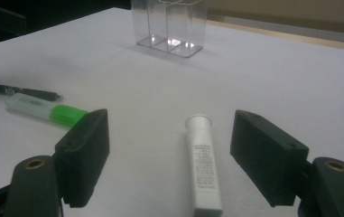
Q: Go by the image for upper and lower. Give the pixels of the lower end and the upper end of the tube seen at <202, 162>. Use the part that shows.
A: <209, 216> and <196, 115>
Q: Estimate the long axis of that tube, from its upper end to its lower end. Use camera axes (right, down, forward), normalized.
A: (-0.01, 0.67, -0.74)
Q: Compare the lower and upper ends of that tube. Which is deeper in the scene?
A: the upper end
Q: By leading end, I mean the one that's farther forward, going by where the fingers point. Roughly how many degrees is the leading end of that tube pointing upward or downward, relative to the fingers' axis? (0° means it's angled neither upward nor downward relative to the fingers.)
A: upward by 25 degrees
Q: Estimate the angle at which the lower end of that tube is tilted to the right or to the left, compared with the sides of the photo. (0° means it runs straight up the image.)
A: to the right by 7 degrees
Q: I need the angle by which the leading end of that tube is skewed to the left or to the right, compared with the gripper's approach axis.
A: to the right by 5 degrees
